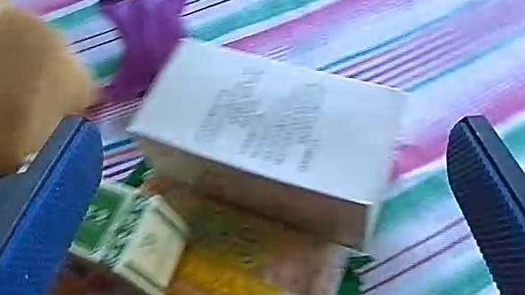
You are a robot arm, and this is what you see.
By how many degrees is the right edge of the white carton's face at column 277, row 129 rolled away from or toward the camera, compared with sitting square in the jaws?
Toward by 7 degrees
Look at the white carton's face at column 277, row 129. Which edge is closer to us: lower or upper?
Lower
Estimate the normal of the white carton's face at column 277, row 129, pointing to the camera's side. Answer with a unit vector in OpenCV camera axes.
[-0.13, -0.46, -0.88]
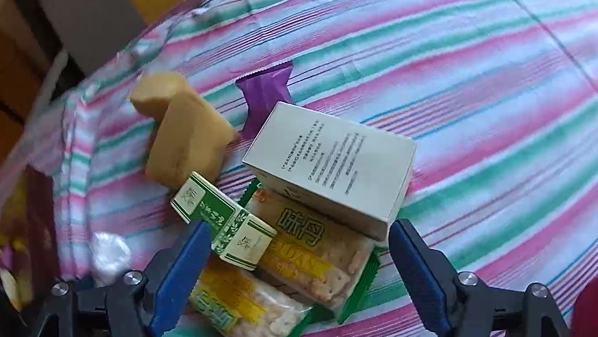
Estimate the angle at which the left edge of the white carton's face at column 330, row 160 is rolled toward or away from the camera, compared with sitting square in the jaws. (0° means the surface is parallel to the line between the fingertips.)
Away by 16 degrees
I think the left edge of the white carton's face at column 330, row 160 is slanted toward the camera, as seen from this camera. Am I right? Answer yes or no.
No
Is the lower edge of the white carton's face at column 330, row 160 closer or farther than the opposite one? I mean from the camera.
Closer
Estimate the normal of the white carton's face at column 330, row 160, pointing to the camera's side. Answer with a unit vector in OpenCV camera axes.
[-0.28, -0.40, -0.87]
